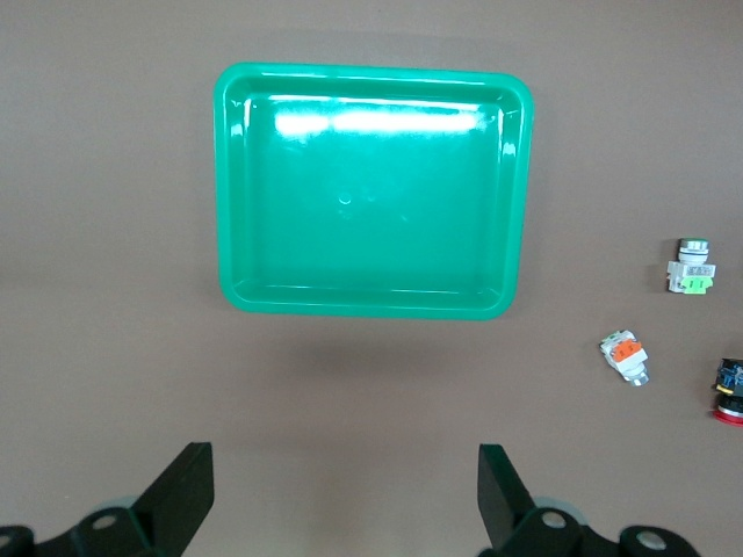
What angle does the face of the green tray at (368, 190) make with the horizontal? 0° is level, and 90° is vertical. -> 0°
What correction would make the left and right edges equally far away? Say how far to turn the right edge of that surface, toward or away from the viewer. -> 0°
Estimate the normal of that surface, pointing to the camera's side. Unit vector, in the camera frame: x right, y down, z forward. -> x=0.01, y=0.21, z=-0.98
